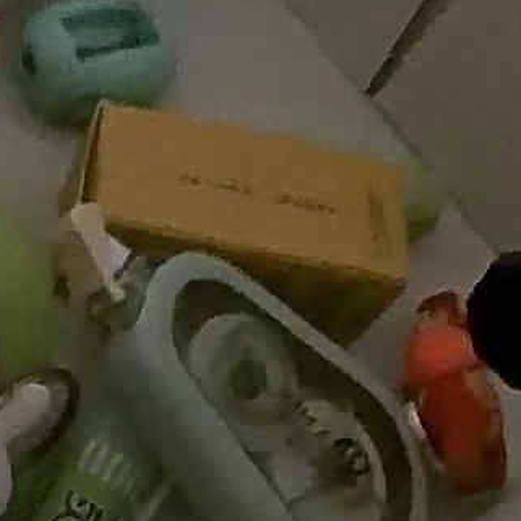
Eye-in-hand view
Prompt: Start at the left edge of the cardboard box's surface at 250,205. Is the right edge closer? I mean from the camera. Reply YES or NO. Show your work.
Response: Normal (right, down, forward): x=0.39, y=-0.53, z=-0.75
Result: NO

